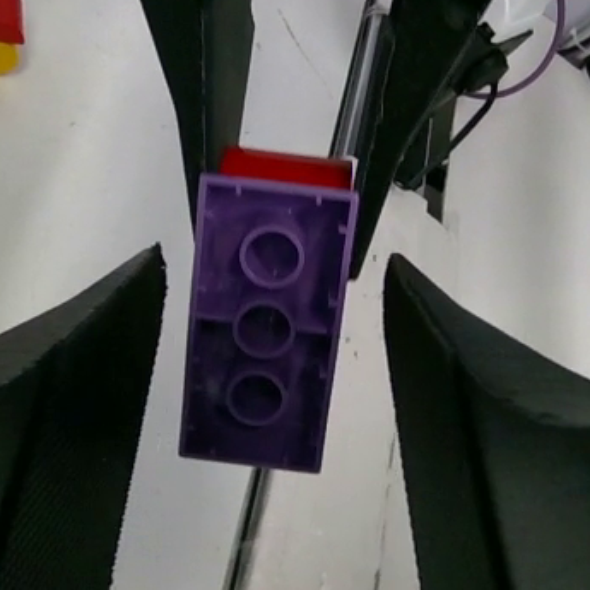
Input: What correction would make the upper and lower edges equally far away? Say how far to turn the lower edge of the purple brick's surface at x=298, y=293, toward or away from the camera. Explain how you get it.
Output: Normal (right, down, forward): [-0.04, 0.35, -0.94]
Result: turn it 20 degrees toward the camera
